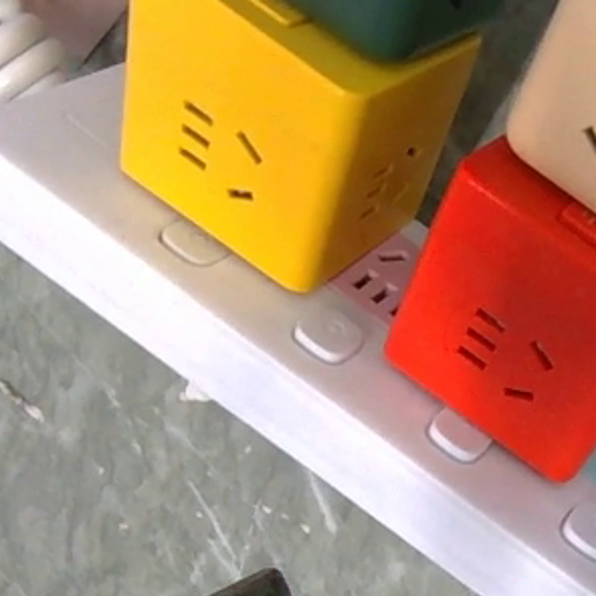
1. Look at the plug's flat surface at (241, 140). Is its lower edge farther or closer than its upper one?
Farther.
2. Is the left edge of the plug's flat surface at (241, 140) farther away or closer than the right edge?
Farther away.
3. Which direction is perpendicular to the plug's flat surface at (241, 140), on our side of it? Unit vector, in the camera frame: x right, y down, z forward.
[-0.60, 0.46, -0.65]
